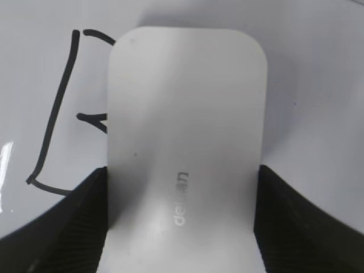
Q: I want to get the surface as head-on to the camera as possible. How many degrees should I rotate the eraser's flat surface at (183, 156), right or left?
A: turn it 1 degree right
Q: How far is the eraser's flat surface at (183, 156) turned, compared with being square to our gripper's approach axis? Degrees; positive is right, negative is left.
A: -3
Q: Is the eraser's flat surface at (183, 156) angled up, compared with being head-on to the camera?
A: no
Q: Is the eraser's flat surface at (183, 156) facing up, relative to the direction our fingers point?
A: yes
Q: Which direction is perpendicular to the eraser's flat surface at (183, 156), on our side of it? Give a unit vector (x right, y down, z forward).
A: (-0.02, 0.11, -0.99)
